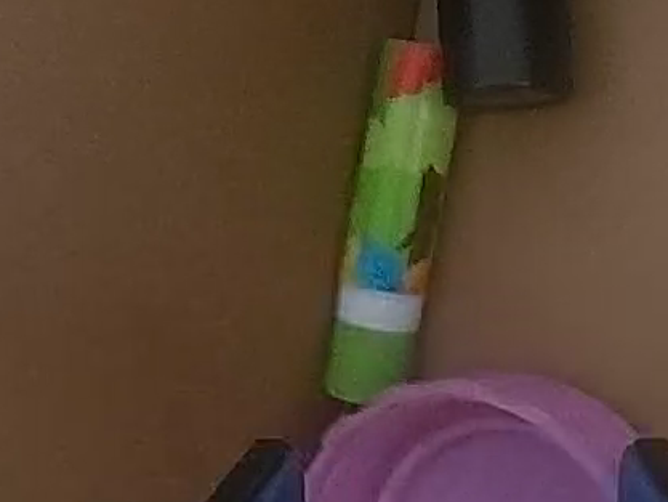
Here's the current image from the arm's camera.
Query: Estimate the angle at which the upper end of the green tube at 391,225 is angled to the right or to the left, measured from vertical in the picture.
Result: 10° to the right
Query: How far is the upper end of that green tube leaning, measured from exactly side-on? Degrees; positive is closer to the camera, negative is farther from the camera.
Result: 7
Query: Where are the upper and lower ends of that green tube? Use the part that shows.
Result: 423,41 and 360,410
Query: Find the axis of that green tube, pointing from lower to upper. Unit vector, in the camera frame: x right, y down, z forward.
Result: x=0.16, y=-0.98, z=-0.14
